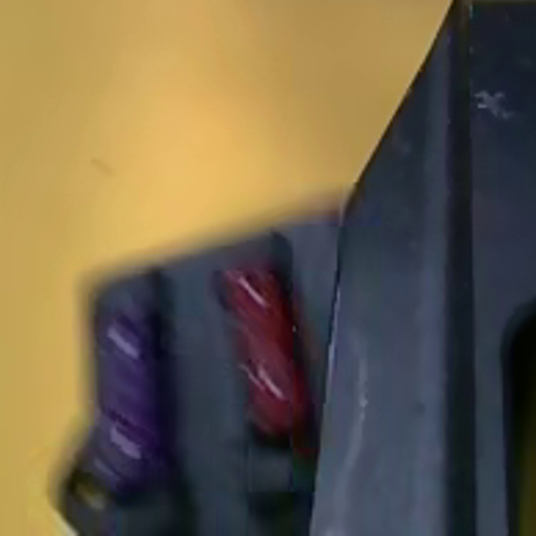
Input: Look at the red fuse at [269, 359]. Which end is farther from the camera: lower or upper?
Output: The upper end
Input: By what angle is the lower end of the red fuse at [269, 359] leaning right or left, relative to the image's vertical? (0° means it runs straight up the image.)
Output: 13° right
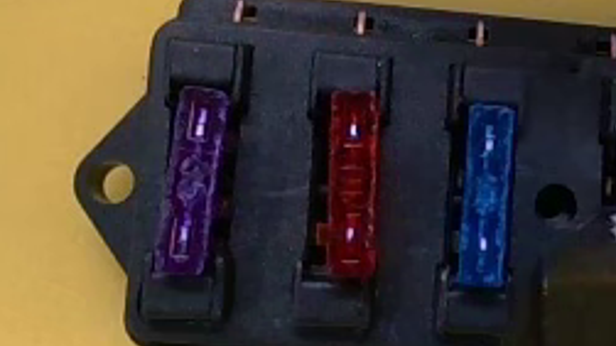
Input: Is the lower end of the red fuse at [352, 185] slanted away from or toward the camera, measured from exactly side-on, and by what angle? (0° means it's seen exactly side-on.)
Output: 2° toward the camera
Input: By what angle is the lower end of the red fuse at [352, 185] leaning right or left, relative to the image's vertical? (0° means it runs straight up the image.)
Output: 3° left
